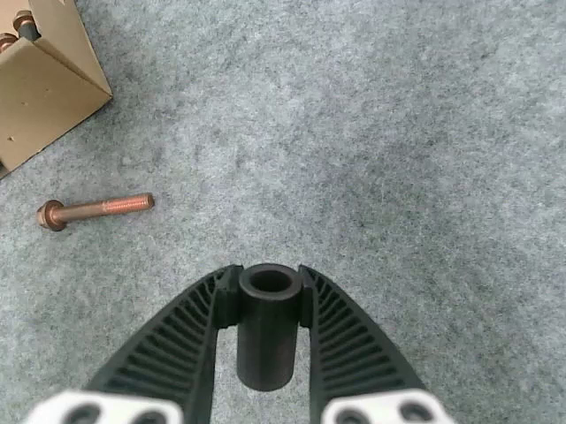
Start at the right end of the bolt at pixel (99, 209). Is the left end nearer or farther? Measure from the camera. Farther
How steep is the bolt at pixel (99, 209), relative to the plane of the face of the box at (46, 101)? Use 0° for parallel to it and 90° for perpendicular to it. 23 degrees
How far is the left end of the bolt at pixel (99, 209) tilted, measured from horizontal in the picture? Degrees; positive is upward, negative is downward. -9
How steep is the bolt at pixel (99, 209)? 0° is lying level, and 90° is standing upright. 2 degrees
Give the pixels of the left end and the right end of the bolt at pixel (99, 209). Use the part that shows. (37, 219) and (154, 199)
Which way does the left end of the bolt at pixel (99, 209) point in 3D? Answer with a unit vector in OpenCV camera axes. (-0.97, 0.14, 0.21)
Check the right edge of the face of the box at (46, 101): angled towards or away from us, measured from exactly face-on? Away from us
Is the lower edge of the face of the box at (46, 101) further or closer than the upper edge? Further
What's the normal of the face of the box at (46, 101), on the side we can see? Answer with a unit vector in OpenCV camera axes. (0.46, 0.84, -0.29)
